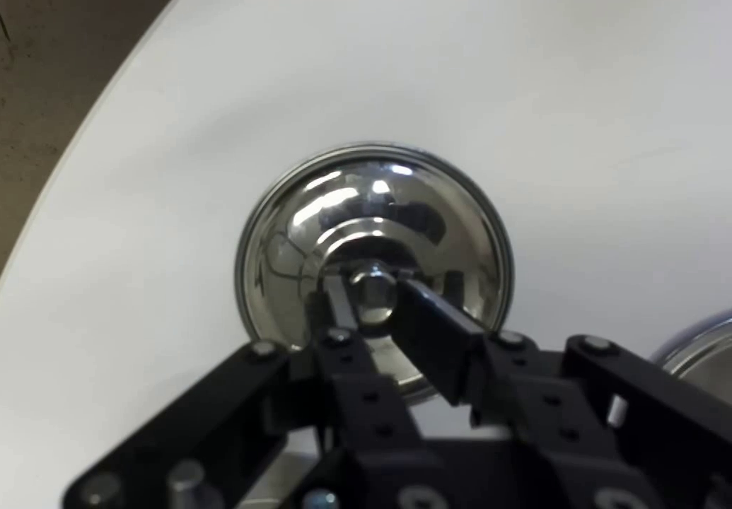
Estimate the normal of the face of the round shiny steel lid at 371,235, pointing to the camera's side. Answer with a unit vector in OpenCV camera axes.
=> [0.02, 0.16, -0.99]
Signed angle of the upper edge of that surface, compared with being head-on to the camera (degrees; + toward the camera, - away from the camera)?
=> 7
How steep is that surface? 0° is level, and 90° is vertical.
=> 1 deg
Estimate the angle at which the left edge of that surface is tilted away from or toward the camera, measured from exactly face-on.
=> 2 deg toward
